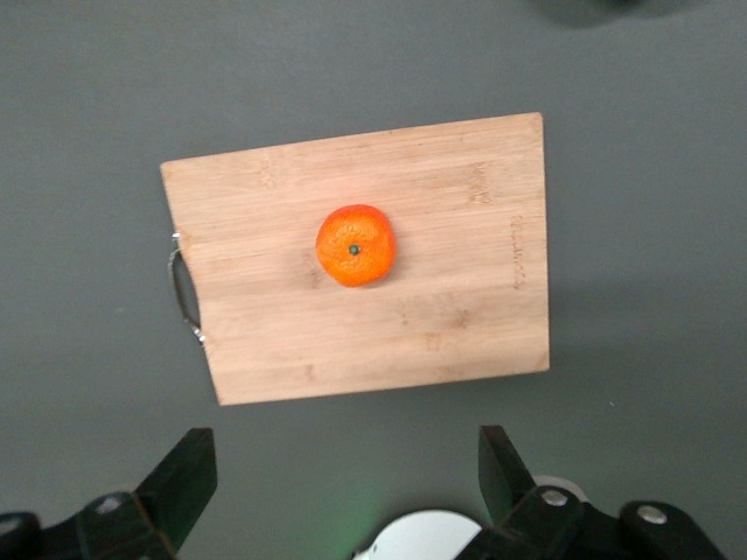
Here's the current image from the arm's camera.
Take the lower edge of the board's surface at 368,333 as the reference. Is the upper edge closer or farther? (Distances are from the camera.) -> Closer.
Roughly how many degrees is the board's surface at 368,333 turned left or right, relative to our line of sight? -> Left by 2°.
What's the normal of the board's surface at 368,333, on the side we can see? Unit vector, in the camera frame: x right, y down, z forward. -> x=-0.03, y=0.26, z=-0.96
